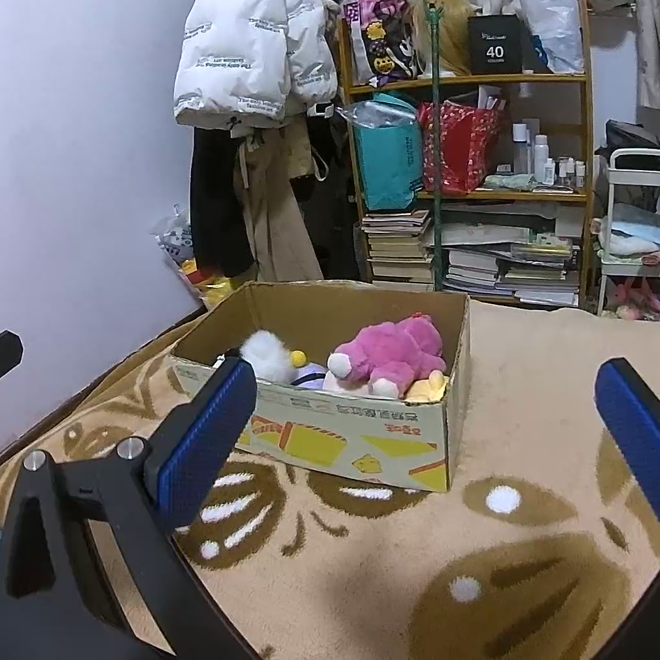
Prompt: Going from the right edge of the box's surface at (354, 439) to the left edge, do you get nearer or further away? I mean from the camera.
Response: Further away

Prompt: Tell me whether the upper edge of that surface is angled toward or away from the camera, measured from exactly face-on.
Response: Toward the camera

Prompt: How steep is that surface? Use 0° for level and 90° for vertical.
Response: 88°

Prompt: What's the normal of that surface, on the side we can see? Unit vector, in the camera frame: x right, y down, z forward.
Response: [-0.37, 0.58, -0.73]

